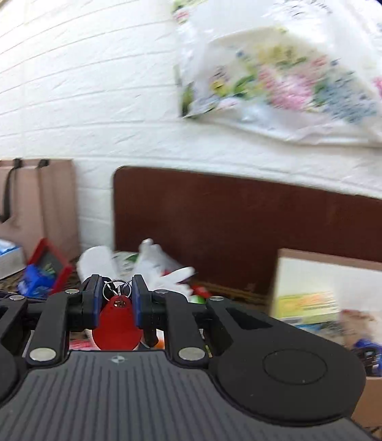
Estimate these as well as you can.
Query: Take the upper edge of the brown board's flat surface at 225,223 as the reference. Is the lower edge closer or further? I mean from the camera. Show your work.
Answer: Normal (right, down, forward): [-0.30, 0.26, -0.92]
Result: Further
